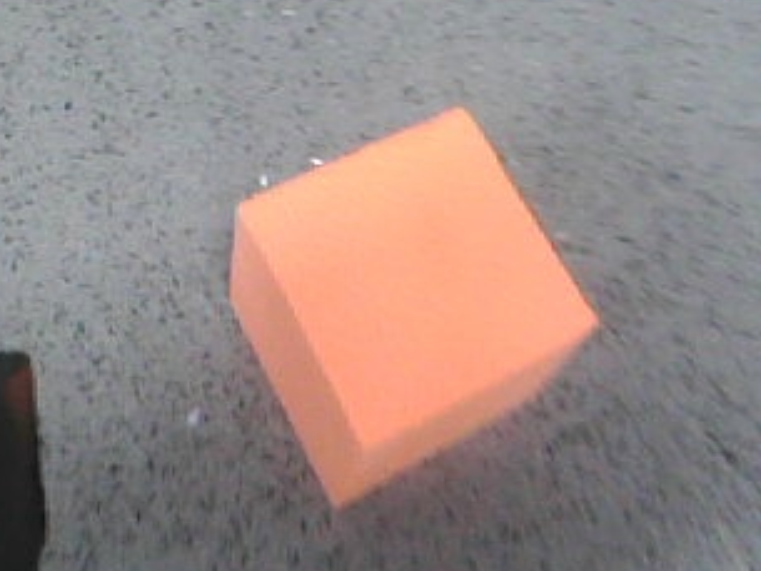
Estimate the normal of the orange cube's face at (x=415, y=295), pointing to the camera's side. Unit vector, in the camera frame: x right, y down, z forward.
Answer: (0.11, -0.35, -0.93)
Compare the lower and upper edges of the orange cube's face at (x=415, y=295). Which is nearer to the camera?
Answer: The lower edge
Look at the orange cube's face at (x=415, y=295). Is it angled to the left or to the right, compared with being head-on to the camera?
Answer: To the right
